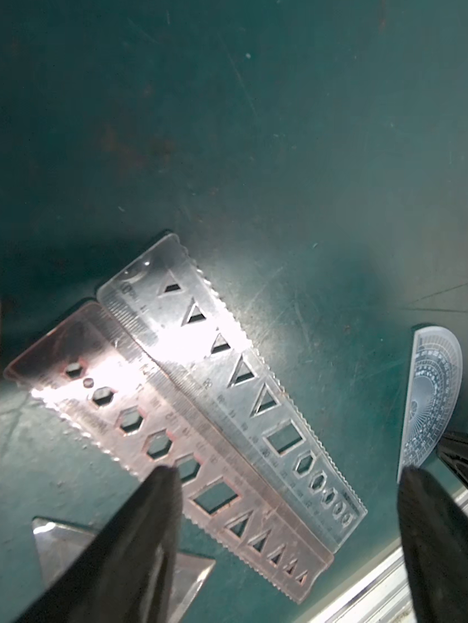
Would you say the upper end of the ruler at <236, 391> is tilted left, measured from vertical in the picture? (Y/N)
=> Y
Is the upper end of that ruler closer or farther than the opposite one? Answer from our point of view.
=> closer
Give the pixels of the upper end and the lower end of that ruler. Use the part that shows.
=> <130, 262> and <351, 532>
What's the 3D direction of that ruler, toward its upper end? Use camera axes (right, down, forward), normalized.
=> (-0.50, -0.69, -0.52)
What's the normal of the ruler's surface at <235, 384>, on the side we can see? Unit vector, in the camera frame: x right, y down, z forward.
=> (0.42, 0.33, -0.84)
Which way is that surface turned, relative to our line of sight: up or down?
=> down
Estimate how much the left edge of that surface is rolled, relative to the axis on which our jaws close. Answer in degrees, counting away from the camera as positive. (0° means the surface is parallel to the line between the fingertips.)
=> -33
